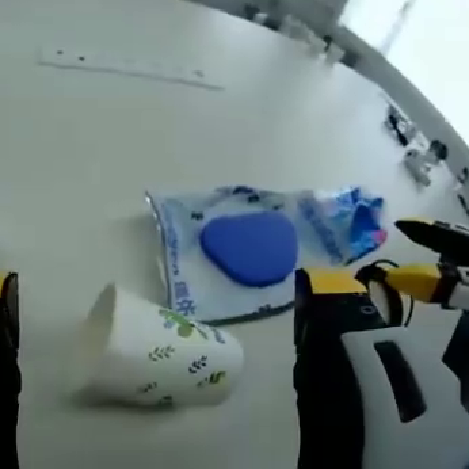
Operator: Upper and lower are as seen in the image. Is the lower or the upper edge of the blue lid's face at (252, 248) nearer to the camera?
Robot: lower
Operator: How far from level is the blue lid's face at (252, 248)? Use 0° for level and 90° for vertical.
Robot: 1 deg
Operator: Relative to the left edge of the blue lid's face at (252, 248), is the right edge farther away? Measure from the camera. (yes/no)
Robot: yes
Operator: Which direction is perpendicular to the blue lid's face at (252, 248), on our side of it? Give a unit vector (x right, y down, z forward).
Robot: [0.48, -0.50, -0.72]
